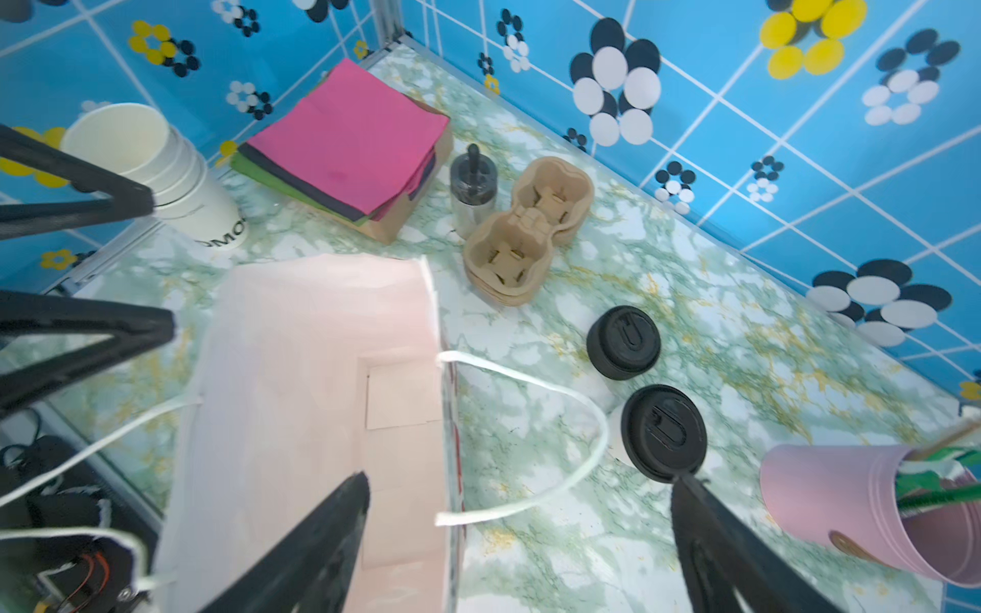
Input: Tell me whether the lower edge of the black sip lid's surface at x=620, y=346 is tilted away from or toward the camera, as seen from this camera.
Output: toward
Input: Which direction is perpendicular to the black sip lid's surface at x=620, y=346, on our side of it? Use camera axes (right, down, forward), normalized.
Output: [0.06, -0.33, -0.94]
